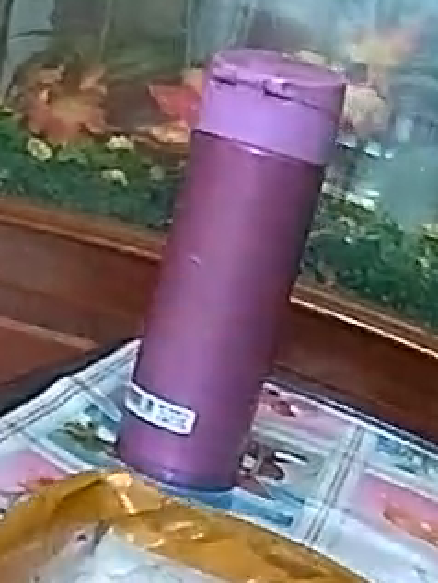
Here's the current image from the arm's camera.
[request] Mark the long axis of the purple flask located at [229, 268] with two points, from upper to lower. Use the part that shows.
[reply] [281, 55] and [172, 485]
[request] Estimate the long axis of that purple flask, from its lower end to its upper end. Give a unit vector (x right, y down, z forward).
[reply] [0.26, -0.95, -0.15]
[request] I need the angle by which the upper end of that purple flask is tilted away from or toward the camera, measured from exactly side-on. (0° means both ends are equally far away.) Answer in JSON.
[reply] {"direction": "toward", "degrees": 8}
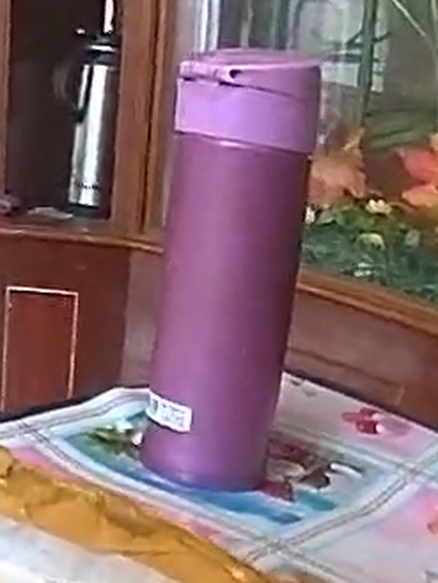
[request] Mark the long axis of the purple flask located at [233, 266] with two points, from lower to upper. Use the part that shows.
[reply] [203, 489] and [254, 46]
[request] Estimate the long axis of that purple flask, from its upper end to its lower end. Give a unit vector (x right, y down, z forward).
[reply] [-0.14, 0.98, 0.15]
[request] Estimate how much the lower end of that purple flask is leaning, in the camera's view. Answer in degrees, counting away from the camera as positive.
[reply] 7
